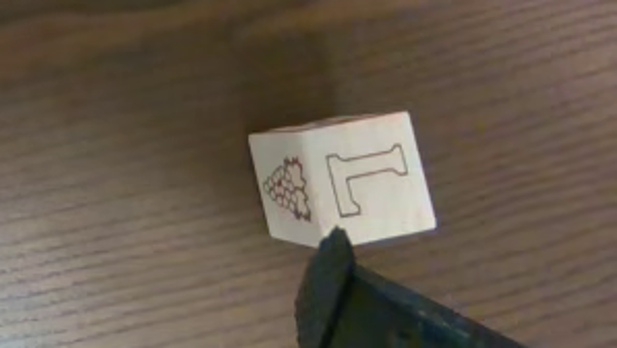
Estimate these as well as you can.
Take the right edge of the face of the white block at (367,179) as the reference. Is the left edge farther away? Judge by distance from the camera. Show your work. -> Normal (right, down, forward): x=0.49, y=0.00, z=-0.87
Result: no
